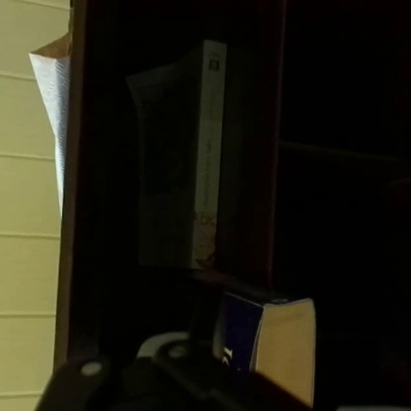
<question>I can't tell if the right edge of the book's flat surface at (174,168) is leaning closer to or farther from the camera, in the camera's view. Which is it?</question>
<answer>Closer to the camera.</answer>
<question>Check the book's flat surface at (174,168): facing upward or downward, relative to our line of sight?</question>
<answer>Upward.</answer>
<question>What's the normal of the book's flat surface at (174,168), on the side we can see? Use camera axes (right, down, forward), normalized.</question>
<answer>x=-0.82, y=-0.09, z=-0.56</answer>
